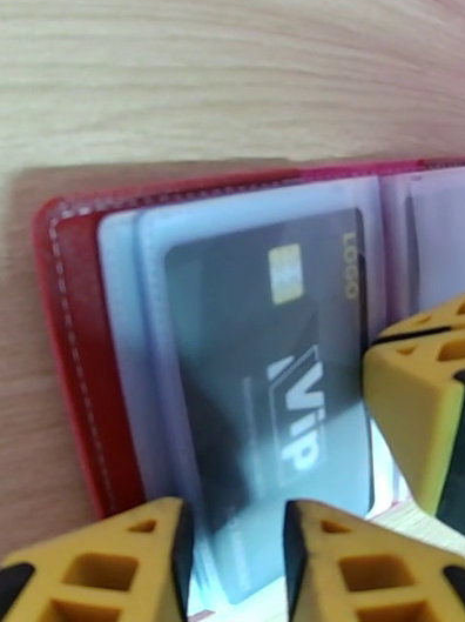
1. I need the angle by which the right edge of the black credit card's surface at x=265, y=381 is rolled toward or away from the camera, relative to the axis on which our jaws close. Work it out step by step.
Normal (right, down, forward): [0.58, 0.13, -0.81]
Line between the fingertips: [1.00, 0.00, 0.01]
Result: Away from the camera by 35 degrees.
